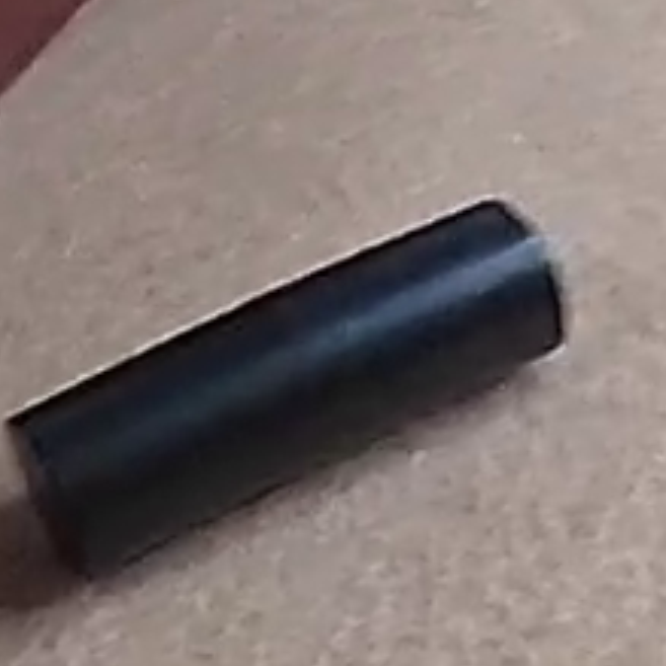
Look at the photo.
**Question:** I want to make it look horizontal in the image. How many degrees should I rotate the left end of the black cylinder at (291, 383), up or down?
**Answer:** Turn it 26 degrees up

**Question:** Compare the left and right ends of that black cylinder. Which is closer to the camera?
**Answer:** The left end

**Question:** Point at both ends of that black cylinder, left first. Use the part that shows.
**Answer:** (34, 514) and (553, 262)

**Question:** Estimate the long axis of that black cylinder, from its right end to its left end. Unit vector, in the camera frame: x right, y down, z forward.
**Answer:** x=-0.86, y=0.42, z=-0.29

